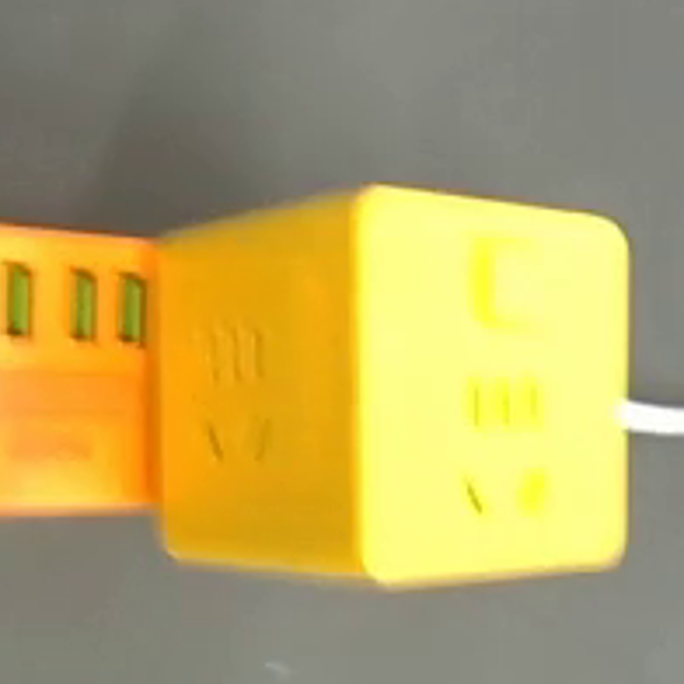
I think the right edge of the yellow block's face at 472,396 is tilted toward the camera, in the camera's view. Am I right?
no

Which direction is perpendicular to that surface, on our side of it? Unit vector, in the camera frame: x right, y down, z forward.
[0.60, -0.03, -0.80]

